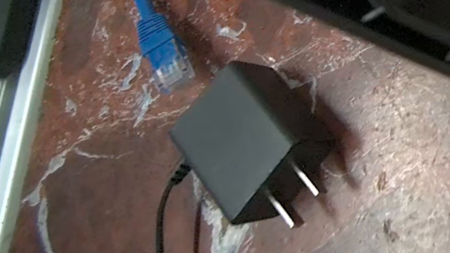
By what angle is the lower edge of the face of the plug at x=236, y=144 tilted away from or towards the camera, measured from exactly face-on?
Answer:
towards the camera by 5°
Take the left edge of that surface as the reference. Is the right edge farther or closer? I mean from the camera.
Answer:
closer
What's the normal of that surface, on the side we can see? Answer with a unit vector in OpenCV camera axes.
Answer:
(-0.68, -0.10, -0.72)
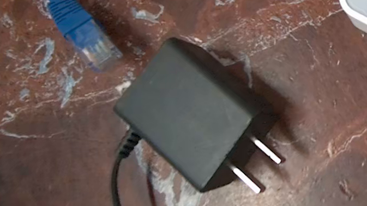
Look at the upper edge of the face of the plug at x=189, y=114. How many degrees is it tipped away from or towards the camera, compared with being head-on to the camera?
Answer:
away from the camera by 4°
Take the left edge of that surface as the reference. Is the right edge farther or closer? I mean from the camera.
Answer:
closer
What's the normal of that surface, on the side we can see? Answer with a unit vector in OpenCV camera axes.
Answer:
(-0.52, -0.08, -0.85)
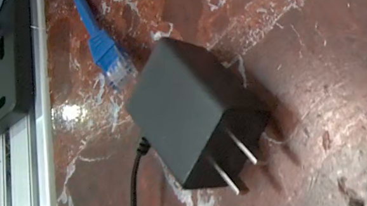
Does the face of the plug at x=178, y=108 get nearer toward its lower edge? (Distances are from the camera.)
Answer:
yes
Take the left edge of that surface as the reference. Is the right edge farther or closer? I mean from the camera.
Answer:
closer
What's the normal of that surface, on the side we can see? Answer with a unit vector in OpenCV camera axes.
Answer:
(-0.74, -0.14, -0.65)
